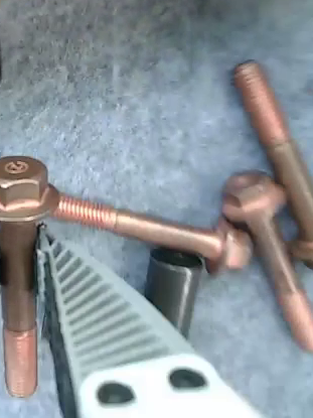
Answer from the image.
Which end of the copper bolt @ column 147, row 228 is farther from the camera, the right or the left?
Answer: The right end.
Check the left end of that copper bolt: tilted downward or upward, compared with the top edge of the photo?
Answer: Upward.
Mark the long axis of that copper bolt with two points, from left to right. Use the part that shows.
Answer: column 56, row 203 and column 250, row 255
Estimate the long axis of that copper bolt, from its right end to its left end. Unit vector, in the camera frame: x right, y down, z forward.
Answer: [-0.95, -0.25, -0.16]
